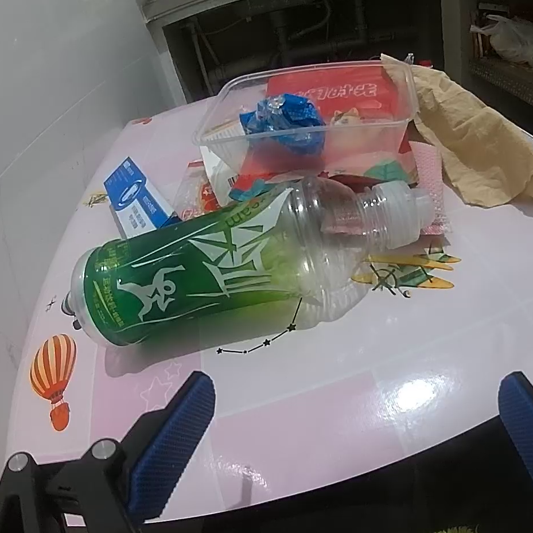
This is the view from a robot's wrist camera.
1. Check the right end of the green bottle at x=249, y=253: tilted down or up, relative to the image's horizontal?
Up
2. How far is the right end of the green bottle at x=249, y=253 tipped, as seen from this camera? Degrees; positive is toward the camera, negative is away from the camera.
6
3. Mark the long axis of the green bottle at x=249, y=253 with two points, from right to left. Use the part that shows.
x=432, y=203 and x=72, y=313
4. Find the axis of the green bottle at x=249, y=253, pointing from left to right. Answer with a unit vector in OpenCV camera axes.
x=0.96, y=-0.28, z=-0.04
